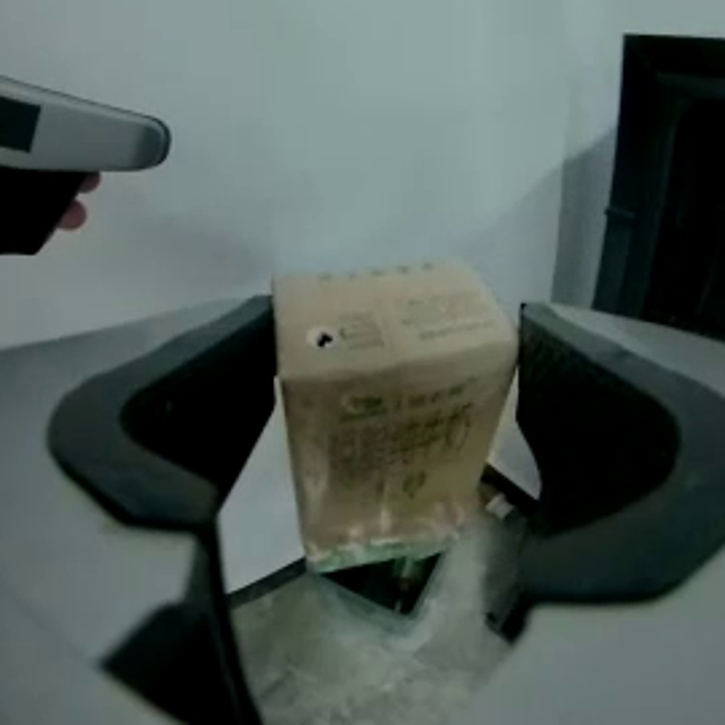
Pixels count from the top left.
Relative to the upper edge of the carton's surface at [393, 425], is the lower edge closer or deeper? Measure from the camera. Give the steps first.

Normal (right, down, forward): x=0.18, y=0.70, z=-0.69
Result: Deeper

